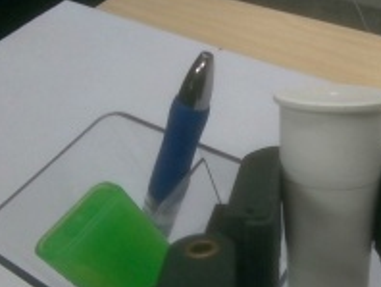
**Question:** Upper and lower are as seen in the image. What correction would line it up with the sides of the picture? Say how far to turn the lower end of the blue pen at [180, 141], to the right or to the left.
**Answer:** turn it right by 16°

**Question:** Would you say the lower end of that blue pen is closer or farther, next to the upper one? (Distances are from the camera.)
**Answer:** farther

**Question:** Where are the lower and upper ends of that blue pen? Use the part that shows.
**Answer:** [153, 233] and [206, 52]

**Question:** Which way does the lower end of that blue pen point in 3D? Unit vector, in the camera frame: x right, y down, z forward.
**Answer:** (-0.24, 0.80, 0.55)

